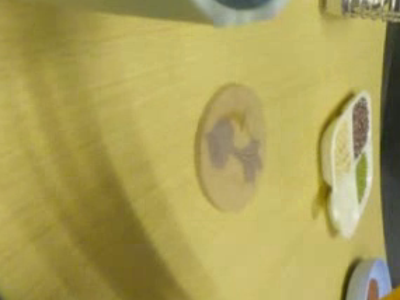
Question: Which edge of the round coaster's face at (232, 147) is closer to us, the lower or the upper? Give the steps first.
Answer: Normal (right, down, forward): x=0.83, y=0.10, z=-0.55
Result: upper

